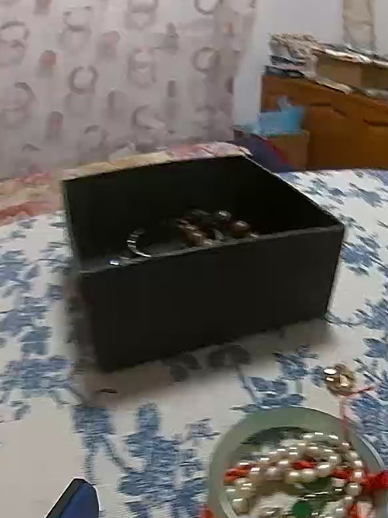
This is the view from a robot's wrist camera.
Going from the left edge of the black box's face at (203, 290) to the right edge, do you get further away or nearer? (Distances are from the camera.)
Further away.

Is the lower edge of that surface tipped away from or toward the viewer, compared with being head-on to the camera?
Away from the viewer.

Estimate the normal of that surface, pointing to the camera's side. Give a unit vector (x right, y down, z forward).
x=0.33, y=0.49, z=-0.81

